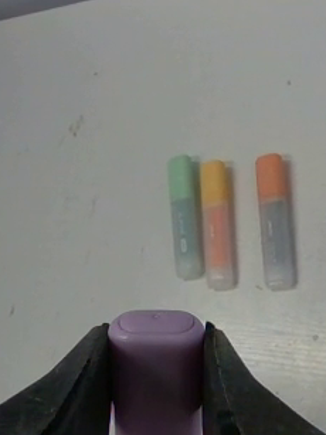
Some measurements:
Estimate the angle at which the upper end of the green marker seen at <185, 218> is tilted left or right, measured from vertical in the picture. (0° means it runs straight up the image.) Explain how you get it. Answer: Ends: upper <182, 156>; lower <189, 279>
Result: left by 3°
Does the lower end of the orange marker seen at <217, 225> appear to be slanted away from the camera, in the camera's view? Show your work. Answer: Ends: lower <221, 289>; upper <212, 160>
Axis, upper to lower (right, down, forward): x=0.04, y=0.95, z=-0.32
Result: no
